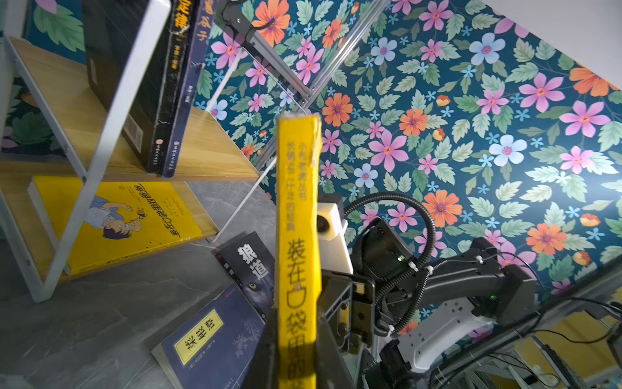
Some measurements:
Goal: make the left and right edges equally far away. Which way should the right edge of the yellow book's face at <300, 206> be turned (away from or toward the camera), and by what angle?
turn it 1° toward the camera
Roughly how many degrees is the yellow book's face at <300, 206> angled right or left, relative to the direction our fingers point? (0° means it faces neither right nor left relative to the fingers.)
0°
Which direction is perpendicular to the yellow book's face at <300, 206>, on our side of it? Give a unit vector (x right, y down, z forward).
(0.06, -0.03, -1.00)
